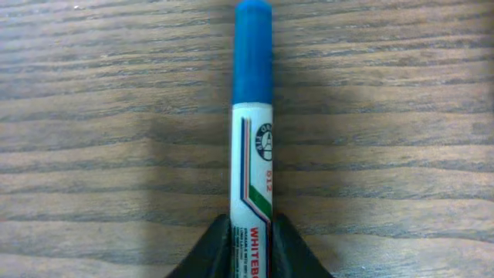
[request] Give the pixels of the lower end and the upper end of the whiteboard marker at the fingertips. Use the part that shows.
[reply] (251, 277) and (251, 0)
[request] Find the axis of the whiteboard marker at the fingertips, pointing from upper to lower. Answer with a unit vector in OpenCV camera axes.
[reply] x=0.00, y=0.99, z=-0.10
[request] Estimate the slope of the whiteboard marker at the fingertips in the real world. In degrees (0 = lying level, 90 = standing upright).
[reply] 1 degree
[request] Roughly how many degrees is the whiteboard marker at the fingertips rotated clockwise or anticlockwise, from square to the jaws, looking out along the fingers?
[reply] 1 degree anticlockwise
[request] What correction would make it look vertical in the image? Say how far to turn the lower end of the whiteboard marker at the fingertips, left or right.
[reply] 0 degrees
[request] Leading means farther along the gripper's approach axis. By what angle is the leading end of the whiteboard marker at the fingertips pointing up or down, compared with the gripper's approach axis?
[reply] 58 degrees up
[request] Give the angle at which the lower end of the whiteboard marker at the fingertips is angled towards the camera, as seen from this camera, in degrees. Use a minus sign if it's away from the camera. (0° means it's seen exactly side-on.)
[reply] 8
